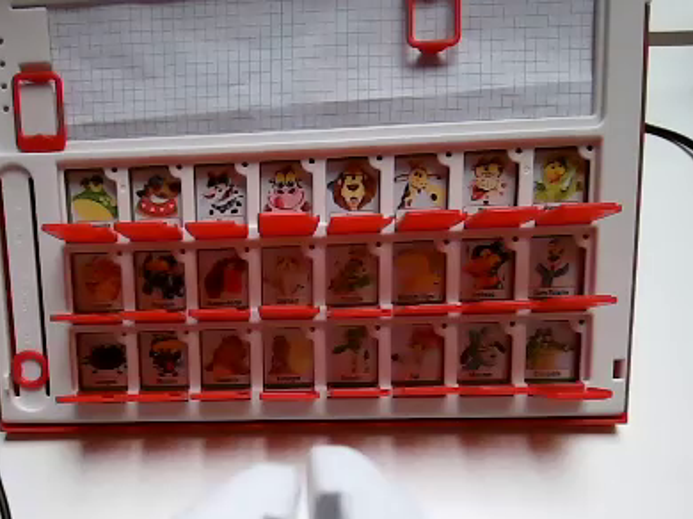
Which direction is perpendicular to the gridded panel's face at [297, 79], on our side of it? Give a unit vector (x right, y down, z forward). x=0.11, y=-0.01, z=-0.99
